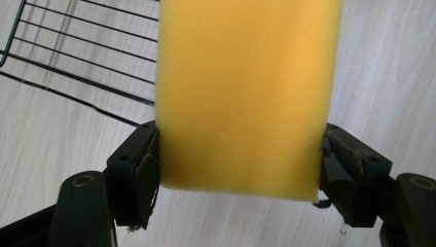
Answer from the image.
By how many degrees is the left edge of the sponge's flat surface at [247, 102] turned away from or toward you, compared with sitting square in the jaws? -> 5° away
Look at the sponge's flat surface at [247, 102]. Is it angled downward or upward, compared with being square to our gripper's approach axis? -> Up
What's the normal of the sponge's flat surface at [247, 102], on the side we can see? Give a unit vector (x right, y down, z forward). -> [-0.08, 0.14, -0.99]
